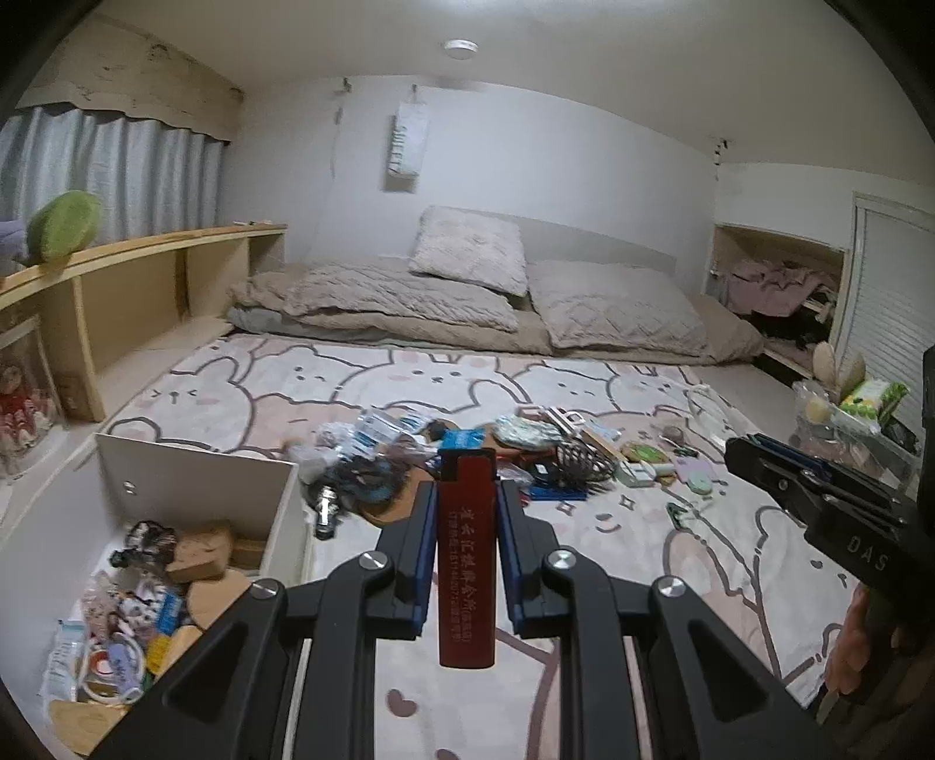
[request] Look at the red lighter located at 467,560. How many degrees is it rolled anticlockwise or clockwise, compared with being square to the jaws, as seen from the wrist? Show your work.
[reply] Ends: upper 464,448; lower 469,669
Axis, lower to upper (right, down, forward): x=-0.02, y=-0.96, z=0.26
Fingers: x=-0.02, y=-0.21, z=0.98
Result: Anticlockwise by 1 degree.
